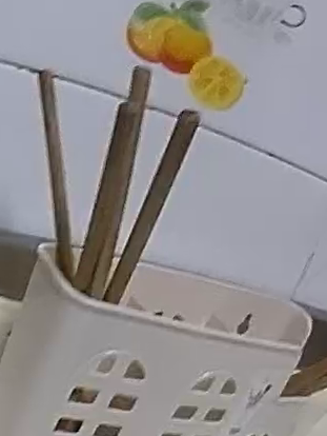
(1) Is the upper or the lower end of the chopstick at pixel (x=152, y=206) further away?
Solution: Lower
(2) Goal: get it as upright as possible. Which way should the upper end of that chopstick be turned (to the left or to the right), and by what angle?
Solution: Turn it 2° left
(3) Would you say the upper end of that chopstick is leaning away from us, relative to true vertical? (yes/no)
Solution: No
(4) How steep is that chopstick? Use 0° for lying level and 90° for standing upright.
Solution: 71°
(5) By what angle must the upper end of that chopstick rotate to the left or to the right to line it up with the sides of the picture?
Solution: Turn it 23° left
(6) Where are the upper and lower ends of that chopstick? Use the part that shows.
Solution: (x=192, y=110) and (x=109, y=303)
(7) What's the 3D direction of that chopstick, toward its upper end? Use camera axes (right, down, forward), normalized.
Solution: [0.37, -0.77, -0.52]
